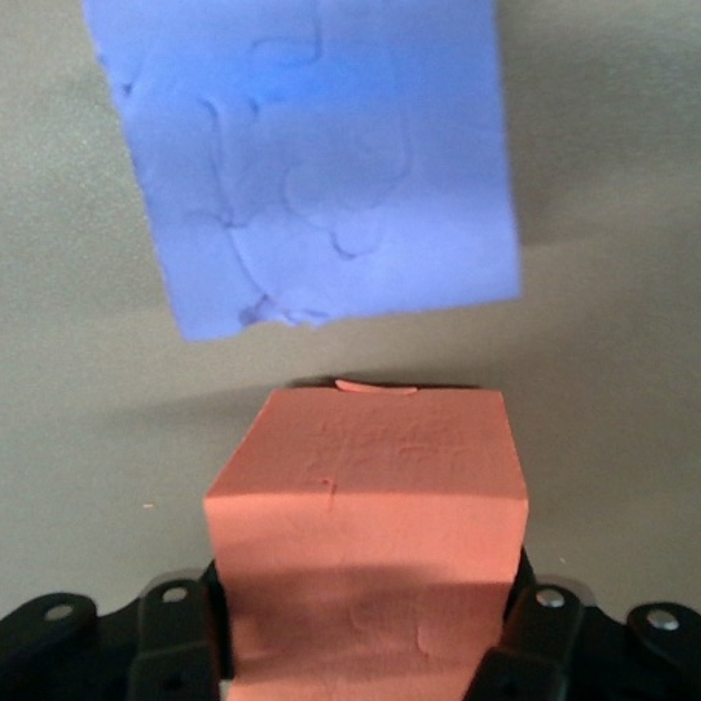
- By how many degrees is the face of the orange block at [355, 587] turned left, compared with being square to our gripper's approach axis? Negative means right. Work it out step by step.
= Normal (right, down, forward): x=-0.11, y=0.33, z=-0.94
Fingers: x=0.11, y=-0.11, z=0.99
Result: 0
